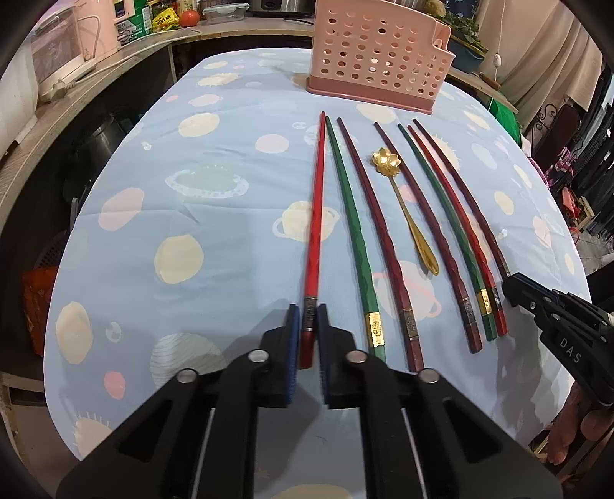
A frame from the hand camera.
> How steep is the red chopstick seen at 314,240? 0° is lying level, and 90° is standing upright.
0 deg.
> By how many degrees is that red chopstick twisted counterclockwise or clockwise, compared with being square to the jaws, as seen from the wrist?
CW by 6 deg.
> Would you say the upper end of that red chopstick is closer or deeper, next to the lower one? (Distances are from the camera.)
Deeper.
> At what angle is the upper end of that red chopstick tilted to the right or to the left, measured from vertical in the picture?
Right by 4 deg.
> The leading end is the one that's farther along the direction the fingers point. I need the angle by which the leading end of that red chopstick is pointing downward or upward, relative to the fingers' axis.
Up by 46 deg.
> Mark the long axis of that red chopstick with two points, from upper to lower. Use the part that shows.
322,111 and 305,369
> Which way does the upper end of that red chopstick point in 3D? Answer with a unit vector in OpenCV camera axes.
(0.08, -0.88, 0.47)
